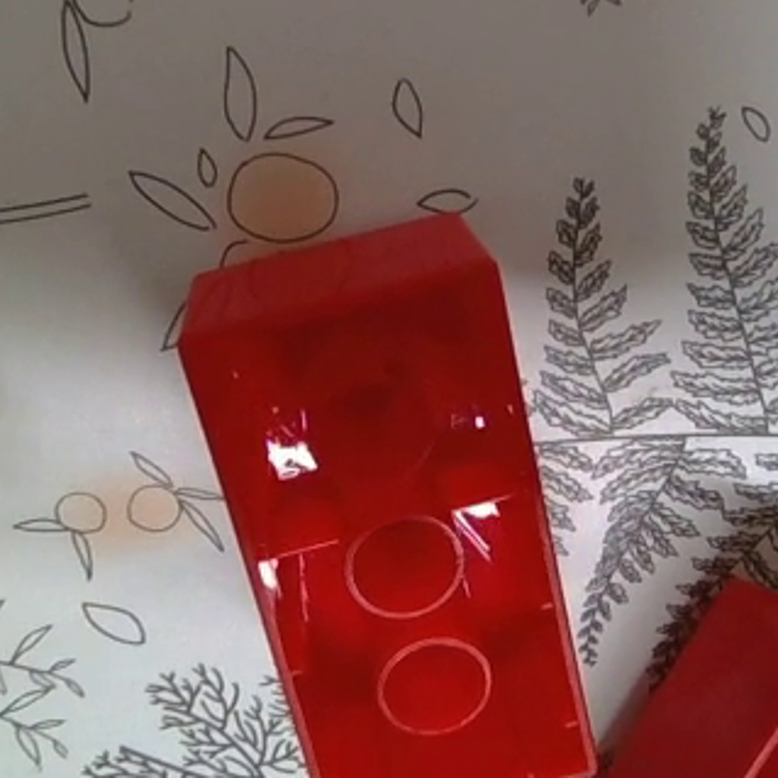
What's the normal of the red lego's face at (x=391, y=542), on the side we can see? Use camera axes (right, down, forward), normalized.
[0.15, 0.40, -0.90]
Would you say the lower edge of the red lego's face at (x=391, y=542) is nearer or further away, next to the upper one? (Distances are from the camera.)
Further away
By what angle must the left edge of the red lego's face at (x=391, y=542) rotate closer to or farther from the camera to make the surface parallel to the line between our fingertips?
Turn it farther from the camera by 8 deg
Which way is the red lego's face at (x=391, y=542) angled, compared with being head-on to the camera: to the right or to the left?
Right
